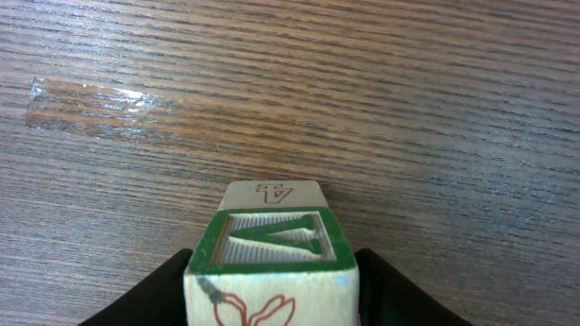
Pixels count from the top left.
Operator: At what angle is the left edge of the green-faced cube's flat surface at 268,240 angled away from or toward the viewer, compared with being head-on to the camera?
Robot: Away by 3°
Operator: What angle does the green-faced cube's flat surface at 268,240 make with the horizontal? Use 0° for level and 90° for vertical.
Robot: 82°
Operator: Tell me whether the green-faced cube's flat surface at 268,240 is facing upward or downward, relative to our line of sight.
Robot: Up
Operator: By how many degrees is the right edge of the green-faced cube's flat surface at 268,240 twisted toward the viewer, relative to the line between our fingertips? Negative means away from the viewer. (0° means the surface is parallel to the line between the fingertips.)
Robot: 2
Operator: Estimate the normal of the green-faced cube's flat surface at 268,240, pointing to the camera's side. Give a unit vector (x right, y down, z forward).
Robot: x=-0.01, y=-0.93, z=-0.36
